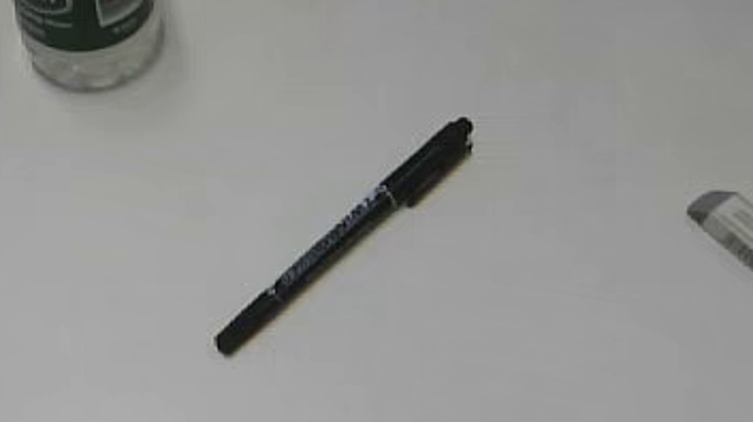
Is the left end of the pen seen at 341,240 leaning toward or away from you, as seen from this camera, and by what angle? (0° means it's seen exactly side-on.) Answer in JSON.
{"direction": "toward", "degrees": 27}
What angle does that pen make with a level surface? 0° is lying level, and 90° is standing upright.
0°
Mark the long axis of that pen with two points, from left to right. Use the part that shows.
215,347 and 474,126
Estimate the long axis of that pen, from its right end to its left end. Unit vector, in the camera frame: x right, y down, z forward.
[-0.67, 0.57, -0.48]
